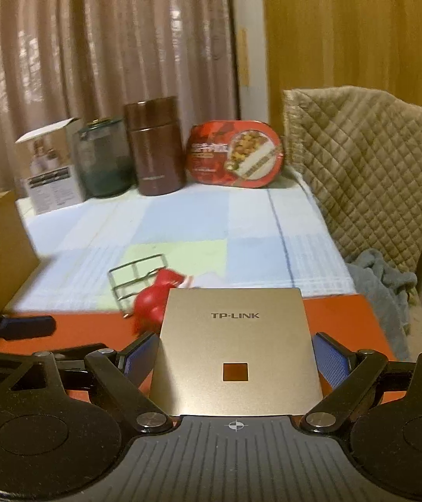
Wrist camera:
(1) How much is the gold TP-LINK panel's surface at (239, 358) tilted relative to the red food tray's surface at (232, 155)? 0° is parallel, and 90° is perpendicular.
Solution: 72 degrees.
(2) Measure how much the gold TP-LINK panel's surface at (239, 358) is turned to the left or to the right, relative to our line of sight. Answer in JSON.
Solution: {"direction": "none", "degrees": 0}
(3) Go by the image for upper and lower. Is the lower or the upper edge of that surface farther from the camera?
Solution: Upper.
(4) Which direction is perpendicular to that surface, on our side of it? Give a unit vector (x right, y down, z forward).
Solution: x=-0.07, y=-0.79, z=-0.61
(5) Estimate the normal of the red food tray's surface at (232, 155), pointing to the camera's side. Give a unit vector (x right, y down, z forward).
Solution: x=-0.48, y=0.29, z=-0.83
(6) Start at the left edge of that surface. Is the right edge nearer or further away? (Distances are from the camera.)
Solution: Nearer.
